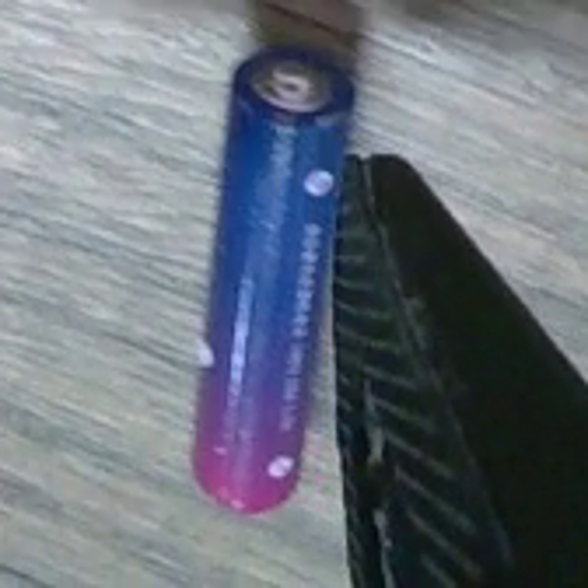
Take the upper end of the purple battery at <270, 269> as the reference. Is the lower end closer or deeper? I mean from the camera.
Deeper.
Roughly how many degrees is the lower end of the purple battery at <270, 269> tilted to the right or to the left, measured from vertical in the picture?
8 deg to the left.
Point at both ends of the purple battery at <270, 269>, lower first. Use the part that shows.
<236, 511> and <301, 50>
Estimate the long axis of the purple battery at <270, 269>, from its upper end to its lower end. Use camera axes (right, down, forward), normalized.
(-0.13, 0.77, 0.63)
